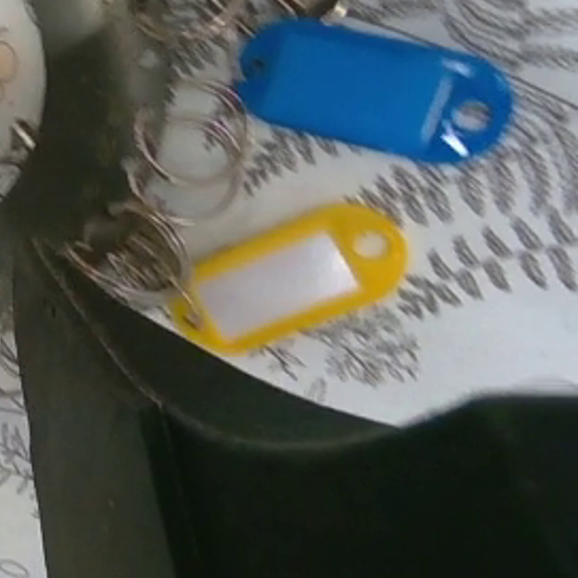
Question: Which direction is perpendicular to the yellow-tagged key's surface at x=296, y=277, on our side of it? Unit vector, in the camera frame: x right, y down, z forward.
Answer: [-0.02, 0.35, -0.94]

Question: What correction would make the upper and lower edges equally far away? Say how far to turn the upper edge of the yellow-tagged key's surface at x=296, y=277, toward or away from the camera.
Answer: turn it away from the camera by 20 degrees

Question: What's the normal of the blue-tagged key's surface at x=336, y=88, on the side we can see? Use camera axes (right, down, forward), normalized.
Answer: [-0.05, 0.31, -0.95]

